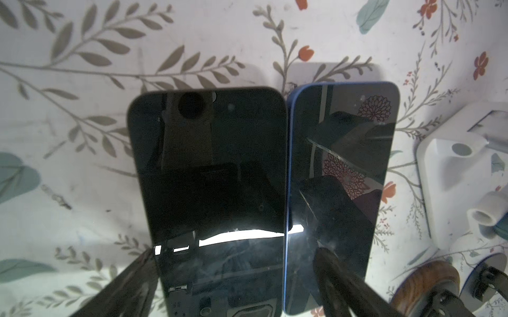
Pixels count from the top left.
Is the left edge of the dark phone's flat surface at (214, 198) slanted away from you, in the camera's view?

no

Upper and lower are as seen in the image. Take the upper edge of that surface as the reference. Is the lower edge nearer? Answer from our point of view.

no

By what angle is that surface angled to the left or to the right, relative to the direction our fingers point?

15 degrees right

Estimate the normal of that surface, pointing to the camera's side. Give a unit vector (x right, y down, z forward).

(0.34, 0.27, -0.90)

